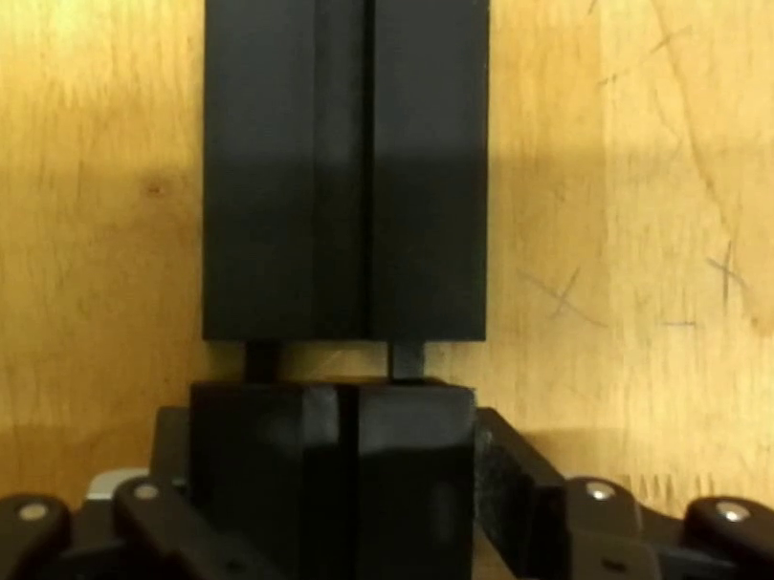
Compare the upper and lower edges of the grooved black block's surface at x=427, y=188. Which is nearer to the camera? Lower
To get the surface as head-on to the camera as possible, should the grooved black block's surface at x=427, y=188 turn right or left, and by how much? Turn it left by 16°
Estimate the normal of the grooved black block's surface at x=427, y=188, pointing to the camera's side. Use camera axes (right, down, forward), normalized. x=0.23, y=-0.08, z=-0.97
